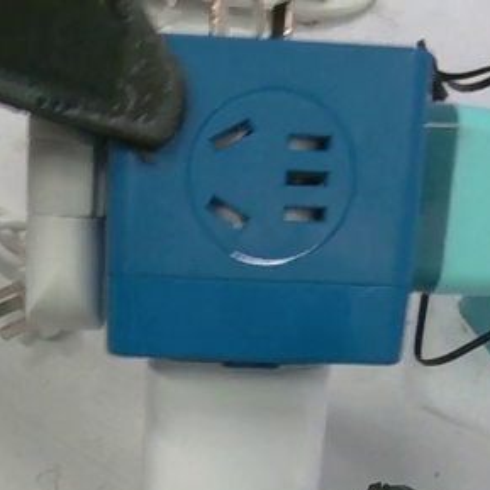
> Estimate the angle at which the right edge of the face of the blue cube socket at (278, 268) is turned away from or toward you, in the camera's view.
away by 11°
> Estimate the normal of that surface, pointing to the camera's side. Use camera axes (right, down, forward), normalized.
[0.14, 0.02, -0.99]
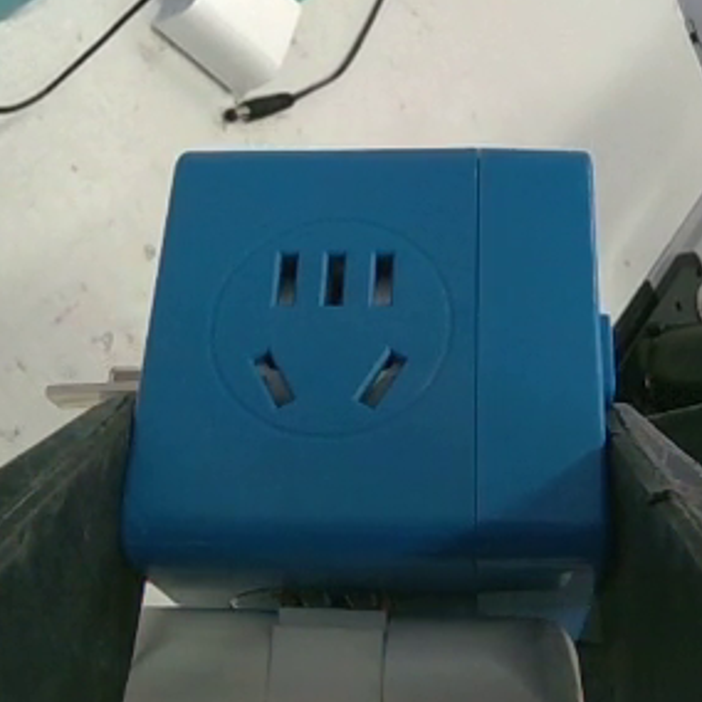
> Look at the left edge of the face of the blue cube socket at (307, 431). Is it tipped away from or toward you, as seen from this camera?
away
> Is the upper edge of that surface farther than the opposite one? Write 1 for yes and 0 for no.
1
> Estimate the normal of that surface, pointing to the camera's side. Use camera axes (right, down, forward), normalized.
[-0.10, -0.45, -0.89]
